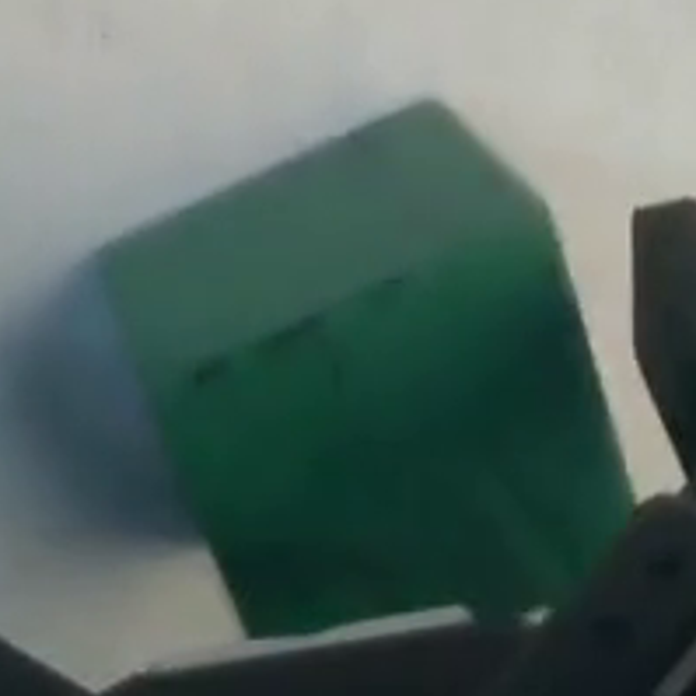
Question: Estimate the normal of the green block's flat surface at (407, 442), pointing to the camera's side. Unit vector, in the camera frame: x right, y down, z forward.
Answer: (0.24, 0.34, -0.91)

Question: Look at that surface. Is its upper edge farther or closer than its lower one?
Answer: Closer.

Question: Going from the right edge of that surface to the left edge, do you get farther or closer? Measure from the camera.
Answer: Closer.

